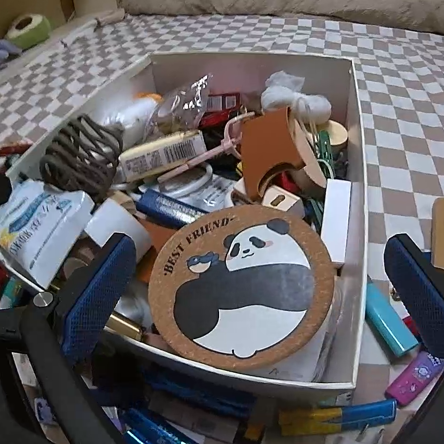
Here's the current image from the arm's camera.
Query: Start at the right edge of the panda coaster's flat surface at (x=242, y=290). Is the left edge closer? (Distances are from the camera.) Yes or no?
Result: No
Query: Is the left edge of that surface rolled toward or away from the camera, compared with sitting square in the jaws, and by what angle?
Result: 10 deg away from the camera
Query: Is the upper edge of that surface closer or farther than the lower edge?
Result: Farther
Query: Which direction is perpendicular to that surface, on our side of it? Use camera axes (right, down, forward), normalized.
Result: [-0.25, -0.60, -0.76]
